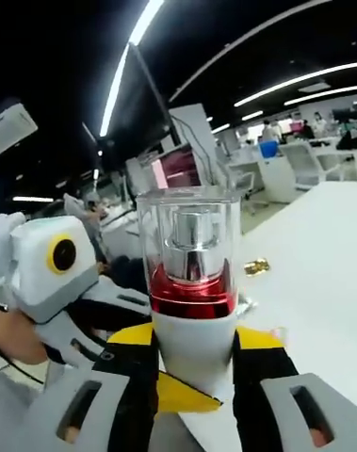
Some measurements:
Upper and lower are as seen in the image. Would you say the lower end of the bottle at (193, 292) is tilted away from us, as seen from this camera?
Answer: yes
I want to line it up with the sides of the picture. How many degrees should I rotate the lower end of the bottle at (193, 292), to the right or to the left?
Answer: turn it left by 4 degrees
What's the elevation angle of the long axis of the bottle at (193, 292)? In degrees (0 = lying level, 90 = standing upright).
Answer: 72 degrees
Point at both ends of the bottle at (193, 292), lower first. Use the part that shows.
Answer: (201, 396) and (186, 187)
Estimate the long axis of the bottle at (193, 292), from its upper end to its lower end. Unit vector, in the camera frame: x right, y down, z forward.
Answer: (0.07, 0.98, 0.16)
